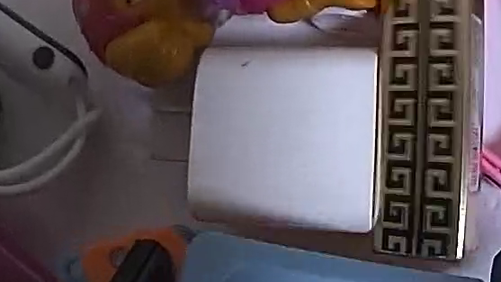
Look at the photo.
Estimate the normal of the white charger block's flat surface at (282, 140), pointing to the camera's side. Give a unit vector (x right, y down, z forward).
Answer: x=-0.28, y=-0.13, z=-0.95
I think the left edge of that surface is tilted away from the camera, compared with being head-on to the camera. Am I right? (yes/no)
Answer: yes
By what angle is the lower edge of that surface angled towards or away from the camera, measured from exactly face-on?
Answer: towards the camera by 8°
